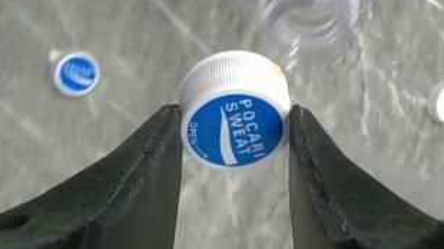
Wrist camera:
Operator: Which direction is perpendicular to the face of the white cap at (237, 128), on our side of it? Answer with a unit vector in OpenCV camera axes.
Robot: x=0.03, y=0.61, z=-0.79
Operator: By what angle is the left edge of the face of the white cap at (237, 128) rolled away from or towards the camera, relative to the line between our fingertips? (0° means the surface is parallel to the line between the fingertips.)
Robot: Towards the camera by 5°.
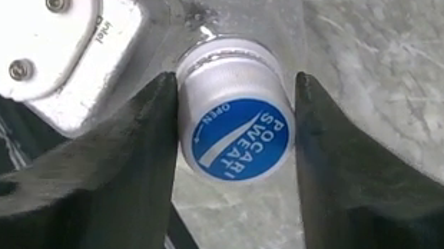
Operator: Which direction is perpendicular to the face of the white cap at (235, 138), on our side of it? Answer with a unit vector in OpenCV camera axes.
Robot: x=0.08, y=0.56, z=-0.83
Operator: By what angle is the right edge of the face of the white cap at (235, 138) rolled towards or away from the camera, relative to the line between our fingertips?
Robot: Away from the camera by 8°.
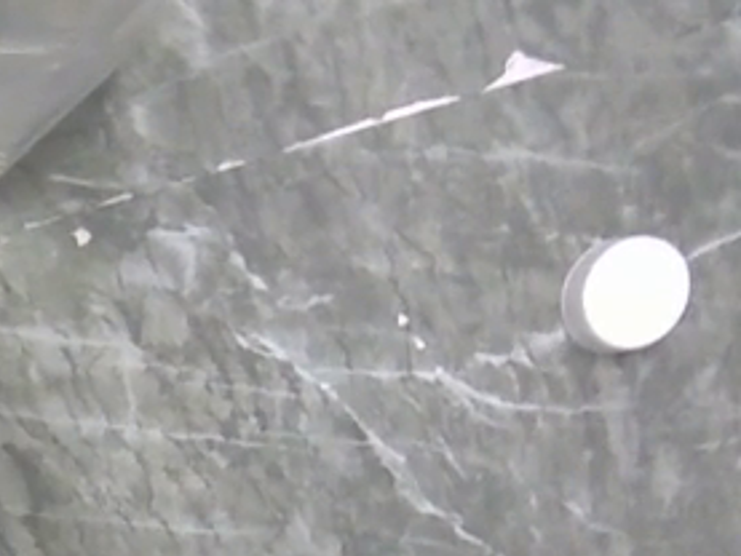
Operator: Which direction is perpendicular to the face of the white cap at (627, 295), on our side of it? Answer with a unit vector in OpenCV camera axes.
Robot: x=0.36, y=-0.13, z=-0.93
